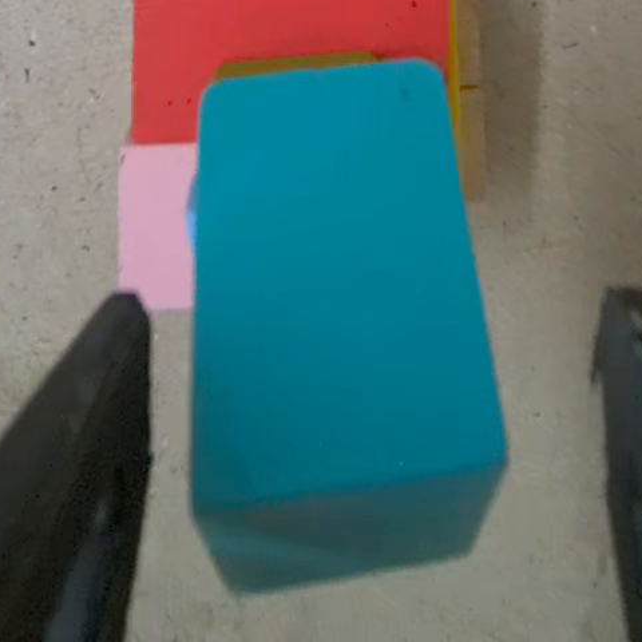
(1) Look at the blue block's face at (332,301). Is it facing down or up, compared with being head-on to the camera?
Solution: up
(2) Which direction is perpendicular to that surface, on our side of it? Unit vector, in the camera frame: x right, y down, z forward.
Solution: (-0.04, -0.32, -0.95)
